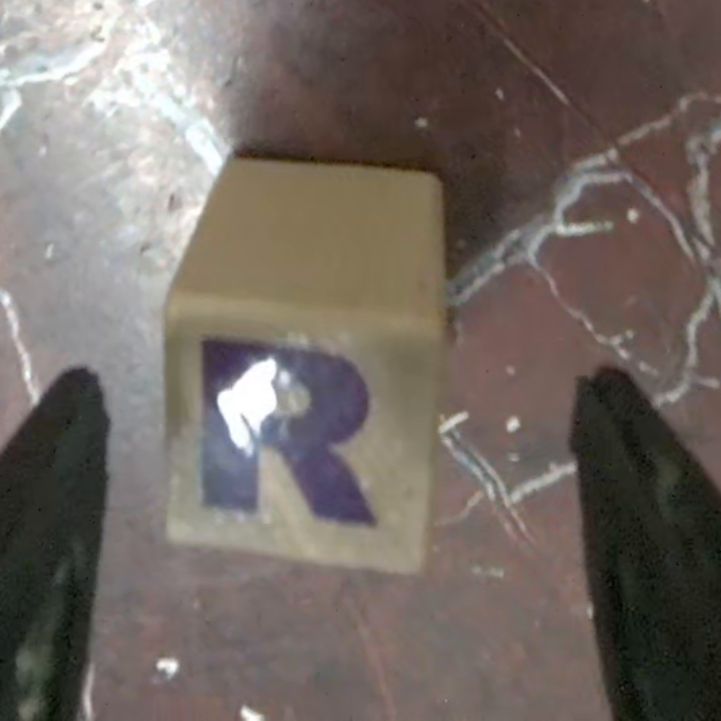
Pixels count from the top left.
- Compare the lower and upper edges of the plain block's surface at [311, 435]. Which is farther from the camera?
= Lower
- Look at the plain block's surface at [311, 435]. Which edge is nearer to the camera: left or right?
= Right
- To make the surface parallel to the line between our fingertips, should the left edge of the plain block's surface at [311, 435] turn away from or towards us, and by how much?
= Turn it 5° towards us
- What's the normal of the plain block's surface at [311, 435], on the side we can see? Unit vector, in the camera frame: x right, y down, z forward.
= [-0.08, 0.62, -0.78]
